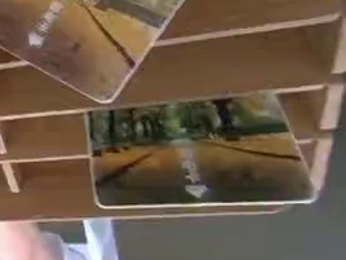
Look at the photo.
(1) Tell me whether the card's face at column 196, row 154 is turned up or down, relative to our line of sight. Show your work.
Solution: Normal (right, down, forward): x=0.04, y=-0.60, z=-0.80
Result: Up.
